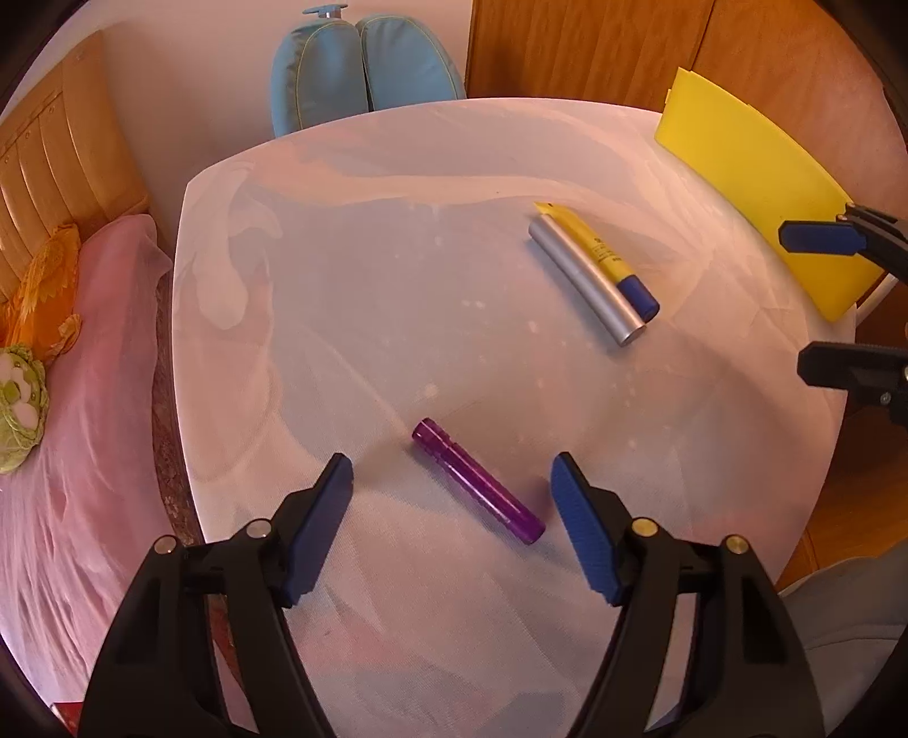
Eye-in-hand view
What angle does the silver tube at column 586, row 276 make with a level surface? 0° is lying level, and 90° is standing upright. 0°
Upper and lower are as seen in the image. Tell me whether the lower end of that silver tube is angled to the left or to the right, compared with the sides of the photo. right
